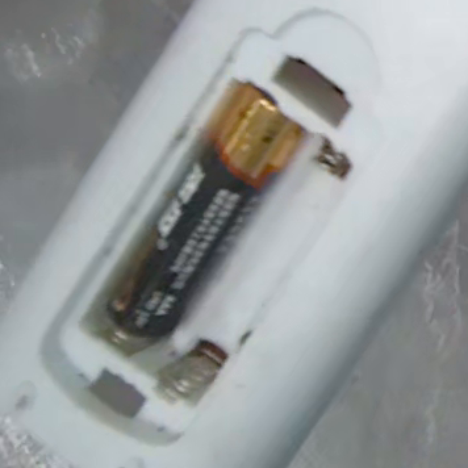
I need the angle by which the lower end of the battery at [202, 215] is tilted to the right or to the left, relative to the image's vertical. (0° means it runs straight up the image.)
Left by 32°.
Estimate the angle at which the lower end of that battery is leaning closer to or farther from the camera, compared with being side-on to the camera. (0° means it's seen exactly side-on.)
Farther by 29°.
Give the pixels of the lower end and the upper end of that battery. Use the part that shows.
[120, 347] and [276, 96]
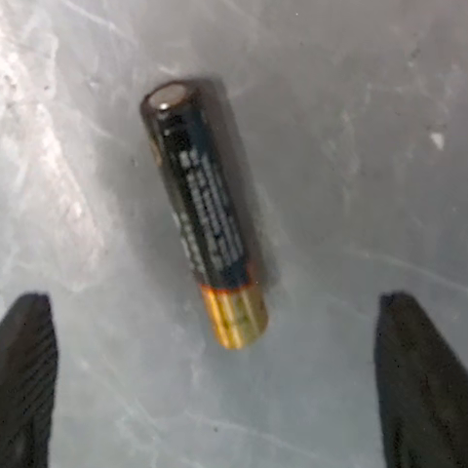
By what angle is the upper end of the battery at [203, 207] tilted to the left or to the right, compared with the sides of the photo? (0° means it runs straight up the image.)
Left by 19°.
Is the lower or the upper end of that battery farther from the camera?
Lower.
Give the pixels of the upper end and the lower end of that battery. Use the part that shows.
[161, 84] and [249, 344]
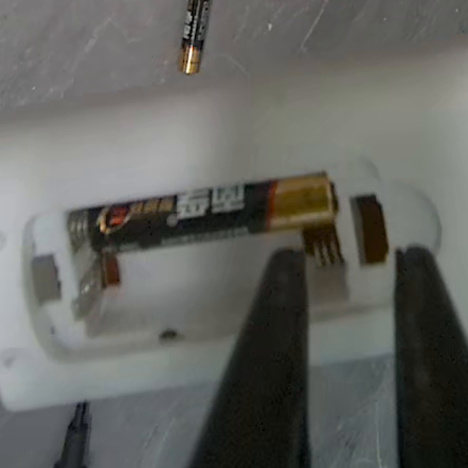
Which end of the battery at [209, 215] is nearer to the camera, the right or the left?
Right.
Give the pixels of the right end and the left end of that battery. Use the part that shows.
[337, 195] and [69, 237]
